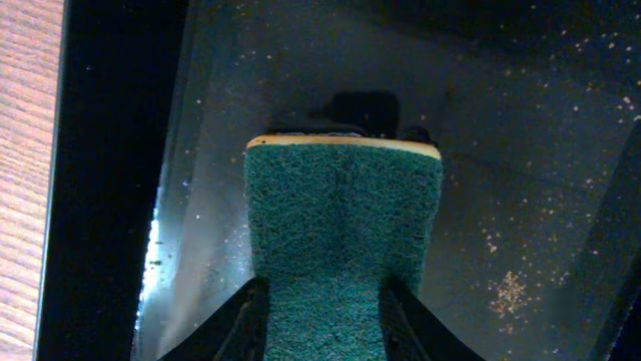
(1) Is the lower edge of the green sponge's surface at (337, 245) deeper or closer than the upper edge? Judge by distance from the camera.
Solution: deeper
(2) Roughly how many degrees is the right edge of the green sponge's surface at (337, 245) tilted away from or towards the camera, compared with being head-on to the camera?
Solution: 0 deg
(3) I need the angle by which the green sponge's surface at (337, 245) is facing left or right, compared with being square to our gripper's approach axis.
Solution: 3 deg left
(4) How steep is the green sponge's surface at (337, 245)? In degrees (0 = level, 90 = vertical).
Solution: 4 deg
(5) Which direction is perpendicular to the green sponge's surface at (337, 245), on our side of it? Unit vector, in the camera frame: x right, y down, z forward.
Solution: (-0.05, 0.23, -0.97)
